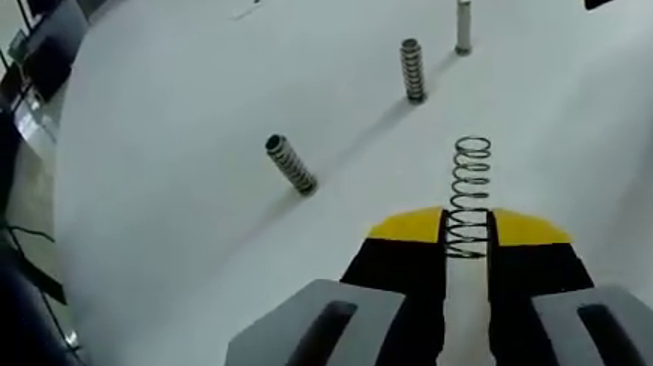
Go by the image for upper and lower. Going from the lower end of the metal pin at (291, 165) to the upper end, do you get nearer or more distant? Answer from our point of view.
Nearer
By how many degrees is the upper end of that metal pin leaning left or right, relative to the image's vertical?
38° left
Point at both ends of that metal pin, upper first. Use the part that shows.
(270, 136) and (313, 192)
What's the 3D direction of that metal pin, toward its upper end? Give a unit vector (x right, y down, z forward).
x=-0.34, y=-0.46, z=-0.82
